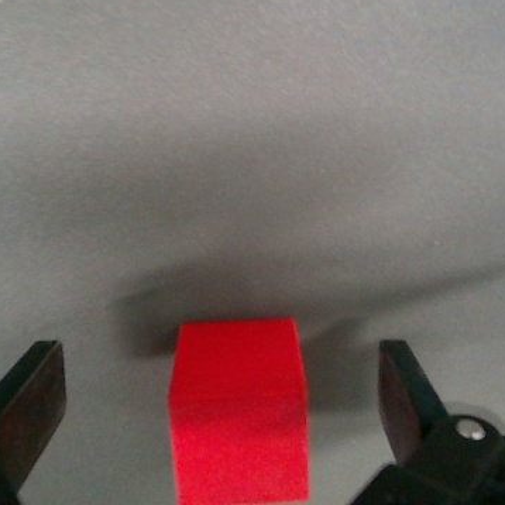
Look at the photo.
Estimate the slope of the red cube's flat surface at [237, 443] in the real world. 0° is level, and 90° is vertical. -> 2 degrees
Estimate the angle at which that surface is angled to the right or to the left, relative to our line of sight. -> 2 degrees right
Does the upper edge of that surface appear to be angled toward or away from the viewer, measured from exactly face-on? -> Toward
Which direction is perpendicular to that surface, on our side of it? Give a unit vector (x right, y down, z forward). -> x=0.05, y=0.35, z=-0.94
